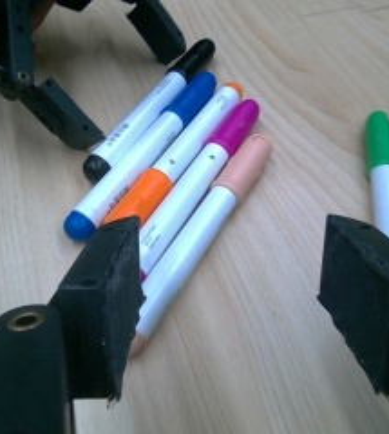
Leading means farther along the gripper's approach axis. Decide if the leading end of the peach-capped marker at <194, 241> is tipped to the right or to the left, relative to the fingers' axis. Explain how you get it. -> Ends: upper <264, 136>; lower <123, 350>
Axis, lower to upper (right, down, forward): (0.49, -0.72, 0.49)
Fingers: (0.00, -0.31, 0.95)
Result: right
